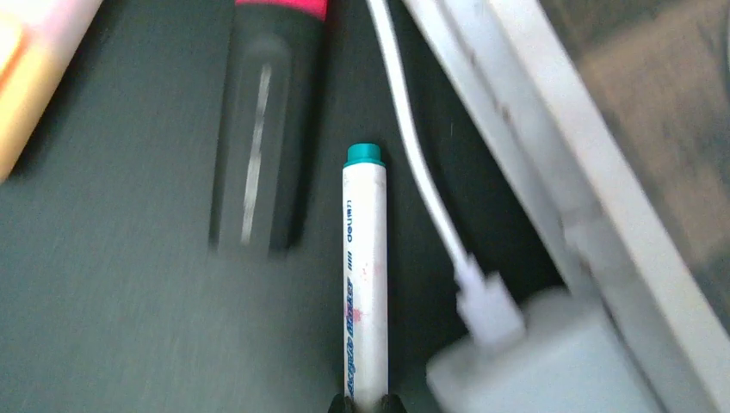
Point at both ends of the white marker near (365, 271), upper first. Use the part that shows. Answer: (363, 144) and (367, 412)
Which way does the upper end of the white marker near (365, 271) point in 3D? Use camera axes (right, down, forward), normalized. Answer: (-0.01, -1.00, 0.08)
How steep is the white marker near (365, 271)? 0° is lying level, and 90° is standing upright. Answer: 1 degree
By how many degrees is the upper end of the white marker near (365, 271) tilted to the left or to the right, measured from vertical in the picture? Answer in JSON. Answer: {"direction": "left", "degrees": 1}
